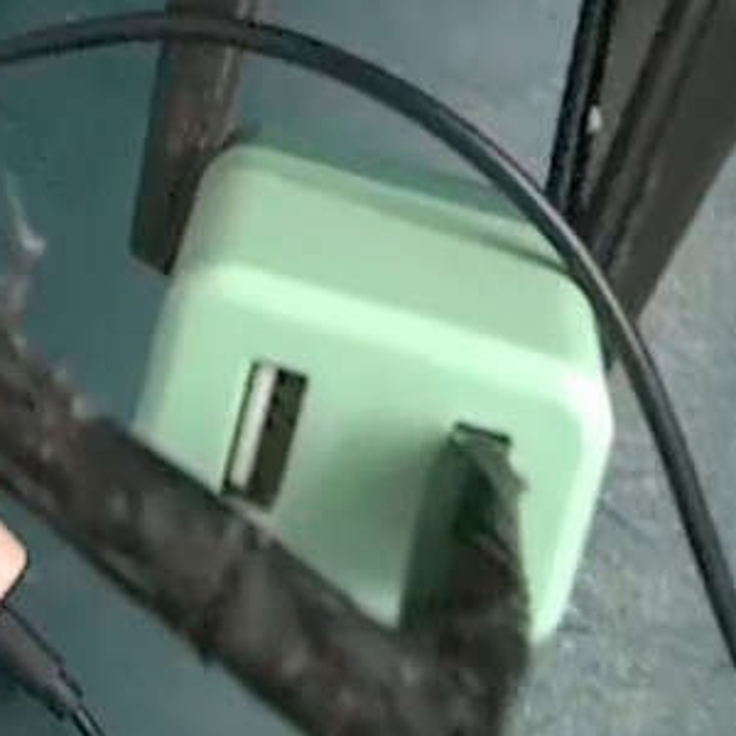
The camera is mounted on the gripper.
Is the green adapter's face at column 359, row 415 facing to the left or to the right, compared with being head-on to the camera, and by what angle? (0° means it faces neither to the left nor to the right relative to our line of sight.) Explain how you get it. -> Normal (right, down, forward): x=-0.04, y=0.23, z=-0.97
Result: To the left by 3 degrees
